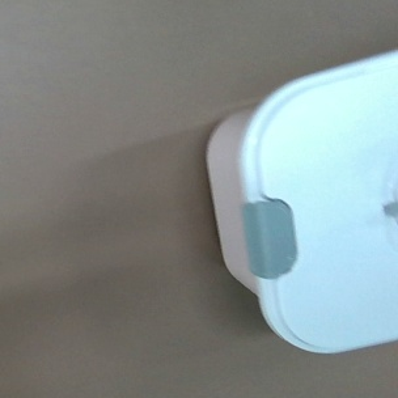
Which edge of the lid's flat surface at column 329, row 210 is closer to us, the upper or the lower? Upper.
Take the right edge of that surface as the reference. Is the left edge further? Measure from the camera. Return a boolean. False
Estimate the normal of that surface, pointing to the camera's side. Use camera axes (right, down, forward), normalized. x=0.41, y=0.15, z=-0.90
